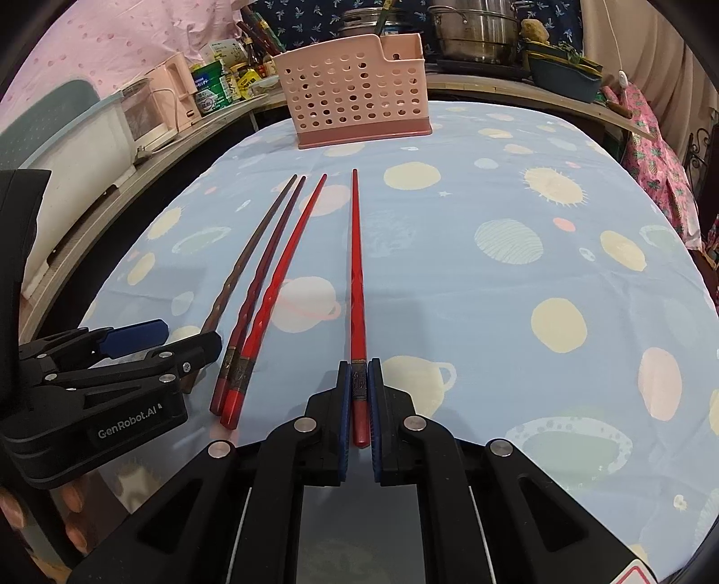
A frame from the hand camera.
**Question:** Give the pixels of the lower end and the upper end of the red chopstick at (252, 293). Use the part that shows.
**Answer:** (214, 414) and (305, 176)

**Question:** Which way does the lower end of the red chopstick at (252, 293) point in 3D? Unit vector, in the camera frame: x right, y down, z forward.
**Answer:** [-0.07, 0.76, -0.64]

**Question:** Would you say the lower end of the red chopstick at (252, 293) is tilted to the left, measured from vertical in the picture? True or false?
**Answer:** true

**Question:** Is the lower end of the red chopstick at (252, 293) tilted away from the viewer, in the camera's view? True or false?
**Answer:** false

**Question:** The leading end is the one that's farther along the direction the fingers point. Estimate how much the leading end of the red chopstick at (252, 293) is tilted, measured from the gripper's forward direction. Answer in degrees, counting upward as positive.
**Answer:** 37

